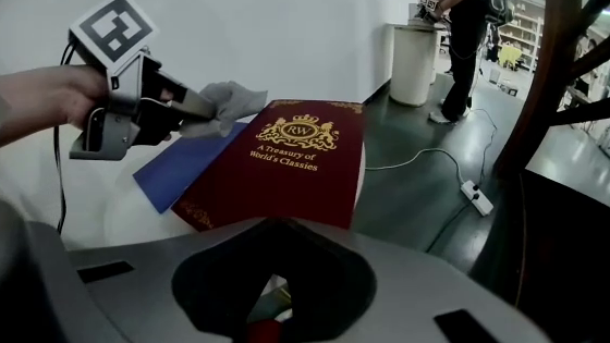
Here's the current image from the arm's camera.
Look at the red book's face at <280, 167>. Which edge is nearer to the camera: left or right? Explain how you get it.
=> Normal (right, down, forward): [-0.08, -0.62, -0.78]
Result: Right.
